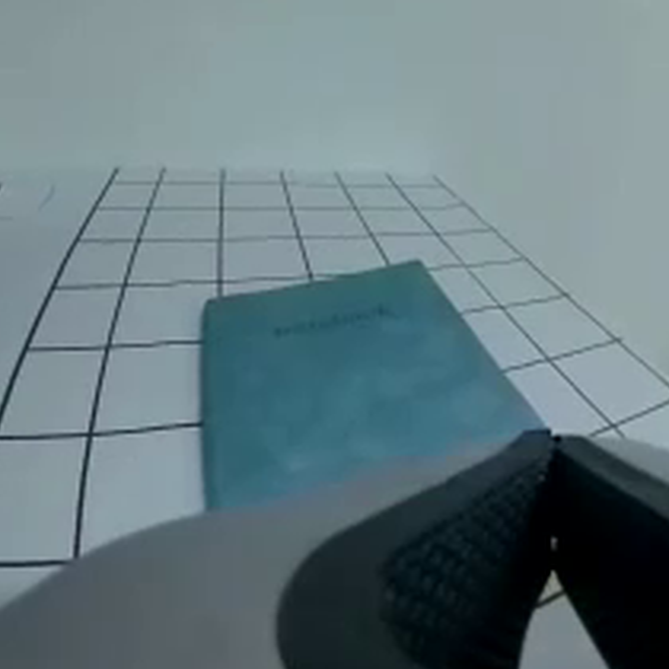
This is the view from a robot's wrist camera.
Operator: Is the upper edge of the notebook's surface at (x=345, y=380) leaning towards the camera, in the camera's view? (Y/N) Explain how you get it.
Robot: Normal (right, down, forward): [-0.13, -0.78, -0.62]
Result: N
